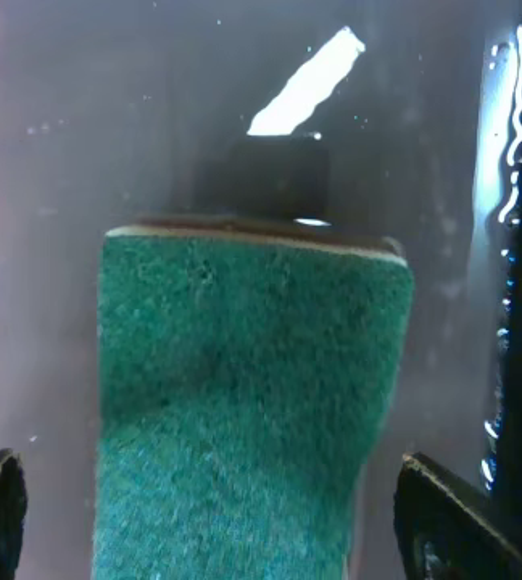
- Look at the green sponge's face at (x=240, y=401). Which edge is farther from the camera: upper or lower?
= lower
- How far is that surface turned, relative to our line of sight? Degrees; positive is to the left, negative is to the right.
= 3
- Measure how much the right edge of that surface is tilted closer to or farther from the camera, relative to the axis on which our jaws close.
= 5 degrees closer
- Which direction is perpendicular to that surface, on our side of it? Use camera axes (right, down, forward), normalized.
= [0.00, 0.18, -0.98]
